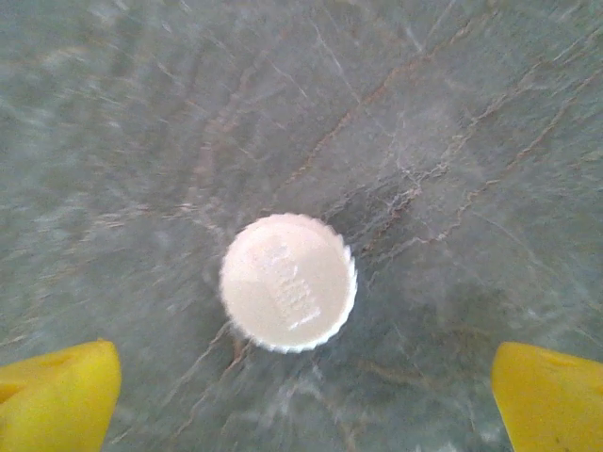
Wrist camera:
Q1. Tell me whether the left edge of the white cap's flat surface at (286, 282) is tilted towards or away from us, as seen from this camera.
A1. away

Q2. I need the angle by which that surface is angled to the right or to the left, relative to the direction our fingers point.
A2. 9 degrees left

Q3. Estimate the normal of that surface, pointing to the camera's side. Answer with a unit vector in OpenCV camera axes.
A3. x=-0.15, y=0.00, z=-0.99

